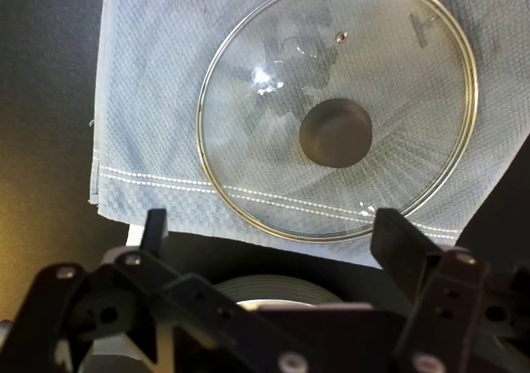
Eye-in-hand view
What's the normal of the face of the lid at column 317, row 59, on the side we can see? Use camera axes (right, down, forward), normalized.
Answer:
x=0.07, y=0.41, z=-0.91
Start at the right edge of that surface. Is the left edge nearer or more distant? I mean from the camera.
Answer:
nearer
